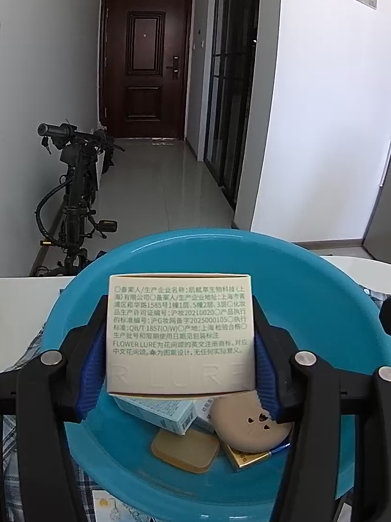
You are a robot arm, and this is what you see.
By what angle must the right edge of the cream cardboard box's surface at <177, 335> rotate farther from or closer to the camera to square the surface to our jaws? turn it 2° closer to the camera
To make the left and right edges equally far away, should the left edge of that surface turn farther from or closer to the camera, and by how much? turn it 2° farther from the camera
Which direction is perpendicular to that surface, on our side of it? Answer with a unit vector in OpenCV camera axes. [0.10, -0.26, -0.96]
